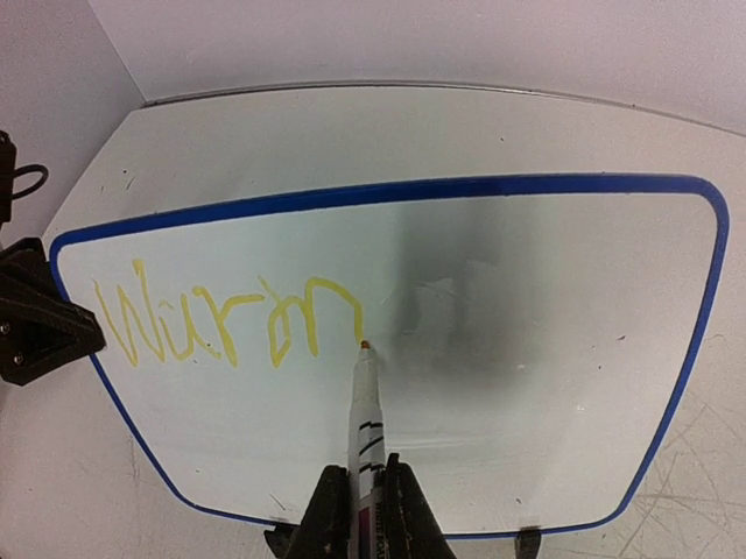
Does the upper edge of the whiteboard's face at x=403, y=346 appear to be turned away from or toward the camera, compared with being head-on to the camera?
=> toward
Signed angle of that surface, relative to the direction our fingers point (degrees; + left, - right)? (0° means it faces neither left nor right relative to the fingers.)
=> 9
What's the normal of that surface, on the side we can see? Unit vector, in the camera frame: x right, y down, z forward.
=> [-0.14, 0.43, -0.89]
